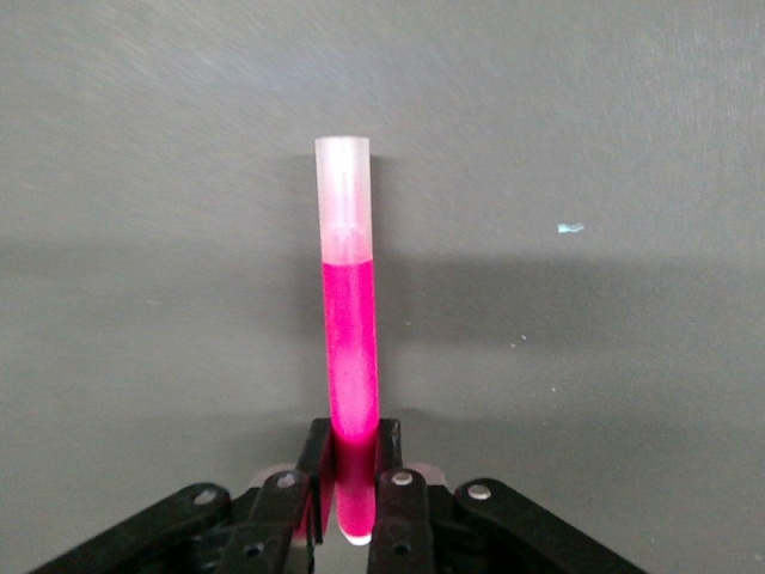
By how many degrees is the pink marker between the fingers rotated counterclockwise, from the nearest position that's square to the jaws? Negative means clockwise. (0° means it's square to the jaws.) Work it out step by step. Ends: lower column 360, row 544; upper column 341, row 136
Axis, upper to lower (right, down, forward): x=0.03, y=0.99, z=0.17
Fingers: x=0.01, y=-0.08, z=1.00
Result: 1
